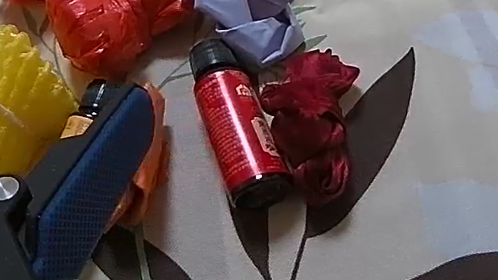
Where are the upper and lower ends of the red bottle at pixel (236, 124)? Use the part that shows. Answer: (208, 39) and (268, 207)
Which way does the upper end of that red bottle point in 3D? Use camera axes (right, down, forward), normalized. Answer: [-0.29, -0.81, 0.52]
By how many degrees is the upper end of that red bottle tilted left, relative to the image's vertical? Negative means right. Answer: 20
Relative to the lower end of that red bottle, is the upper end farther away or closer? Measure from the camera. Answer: farther away
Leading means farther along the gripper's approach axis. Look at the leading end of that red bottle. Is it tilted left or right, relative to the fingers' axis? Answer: left
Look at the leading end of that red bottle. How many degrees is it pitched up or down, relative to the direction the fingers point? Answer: 23° up
